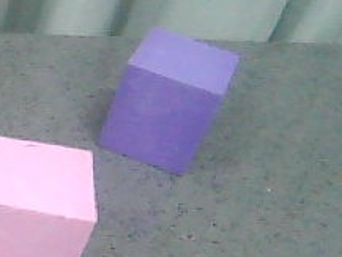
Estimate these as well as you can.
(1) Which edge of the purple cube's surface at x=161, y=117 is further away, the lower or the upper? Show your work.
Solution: Normal (right, down, forward): x=-0.20, y=0.44, z=-0.87
Result: Lower.
